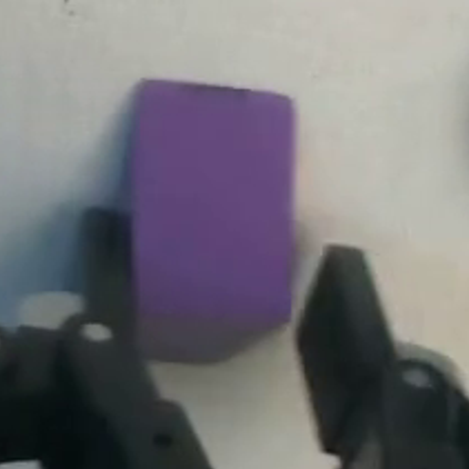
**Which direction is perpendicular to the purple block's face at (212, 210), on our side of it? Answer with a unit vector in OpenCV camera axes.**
[0.29, -0.15, -0.95]

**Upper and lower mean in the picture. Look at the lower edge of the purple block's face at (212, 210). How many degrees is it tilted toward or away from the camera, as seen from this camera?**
toward by 10 degrees

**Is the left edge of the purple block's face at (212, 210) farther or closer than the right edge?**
closer

